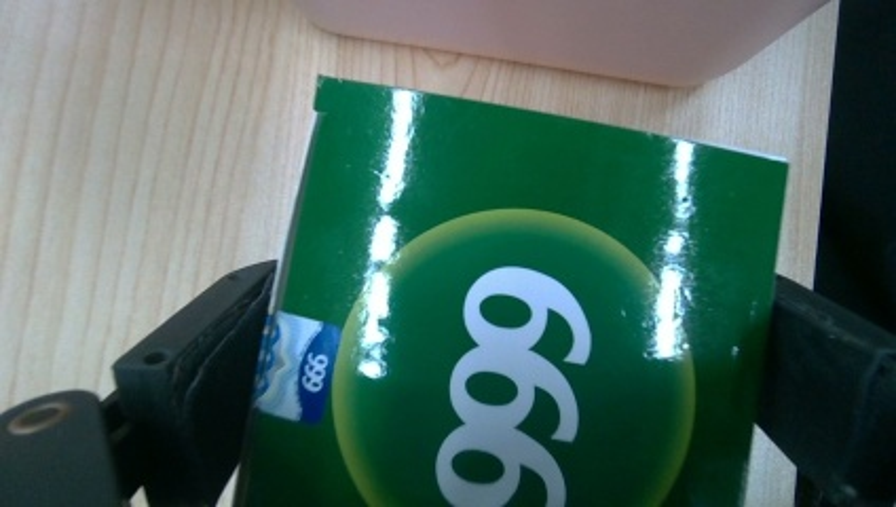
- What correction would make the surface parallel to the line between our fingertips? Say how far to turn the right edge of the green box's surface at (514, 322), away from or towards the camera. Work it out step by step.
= Normal (right, down, forward): x=0.00, y=-0.07, z=-1.00
Line between the fingertips: x=1.00, y=0.01, z=0.00
Result: 0°.
